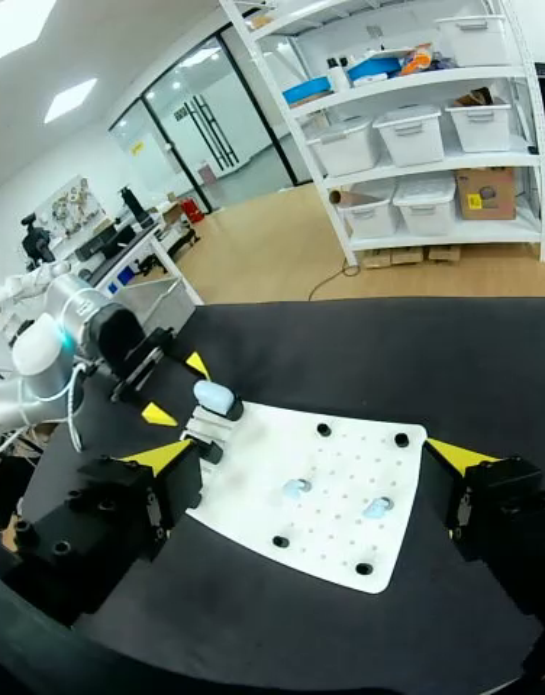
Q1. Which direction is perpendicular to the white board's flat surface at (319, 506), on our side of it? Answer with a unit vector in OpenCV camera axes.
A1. (-0.46, -0.63, -0.63)

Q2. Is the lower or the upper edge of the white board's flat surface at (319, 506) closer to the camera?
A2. lower

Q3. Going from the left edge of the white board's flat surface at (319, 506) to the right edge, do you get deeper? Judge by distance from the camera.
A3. no

